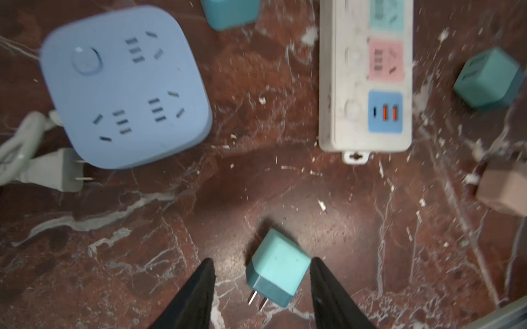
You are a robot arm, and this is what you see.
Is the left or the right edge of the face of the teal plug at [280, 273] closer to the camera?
the left edge

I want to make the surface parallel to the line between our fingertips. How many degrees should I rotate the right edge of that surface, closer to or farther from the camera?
turn it closer to the camera by 9°

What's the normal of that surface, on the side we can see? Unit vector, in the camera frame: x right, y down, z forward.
x=0.17, y=-0.01, z=-0.99

